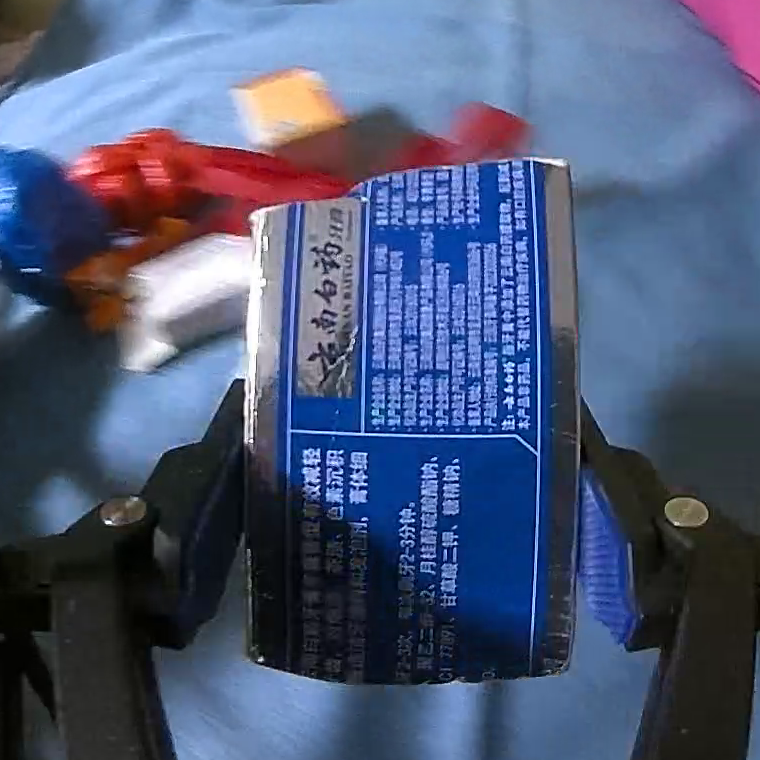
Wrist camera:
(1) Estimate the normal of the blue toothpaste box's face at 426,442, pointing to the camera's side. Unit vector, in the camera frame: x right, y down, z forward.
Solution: [-0.11, -0.04, -0.99]
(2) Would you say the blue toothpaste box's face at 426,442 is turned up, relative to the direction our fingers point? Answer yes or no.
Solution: Yes.
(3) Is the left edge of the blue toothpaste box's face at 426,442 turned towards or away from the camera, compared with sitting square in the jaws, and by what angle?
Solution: 5 degrees away.
